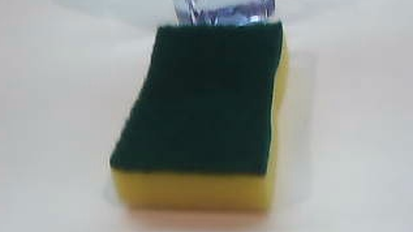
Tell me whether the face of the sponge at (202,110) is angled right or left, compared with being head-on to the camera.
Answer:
left
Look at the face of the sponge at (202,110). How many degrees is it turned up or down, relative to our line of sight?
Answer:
up by 44 degrees
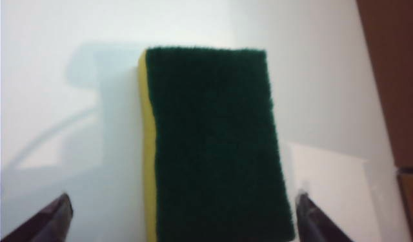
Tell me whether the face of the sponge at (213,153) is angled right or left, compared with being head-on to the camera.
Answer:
right
